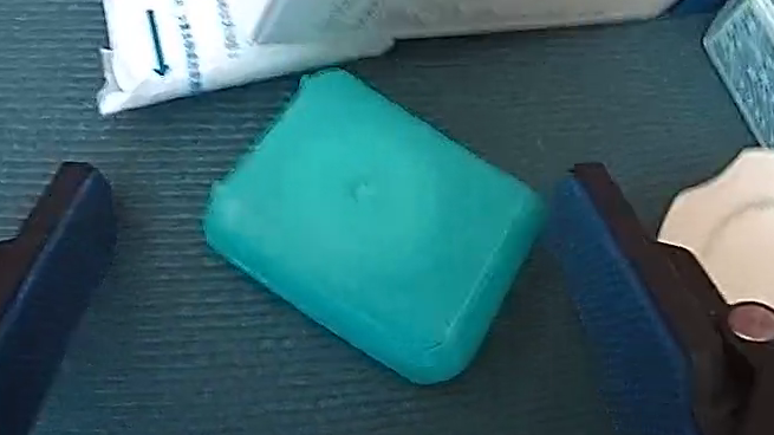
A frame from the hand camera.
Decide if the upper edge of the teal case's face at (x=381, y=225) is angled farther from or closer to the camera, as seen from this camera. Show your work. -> Normal (right, down, forward): (0.20, -0.34, -0.92)
Result: farther from the camera
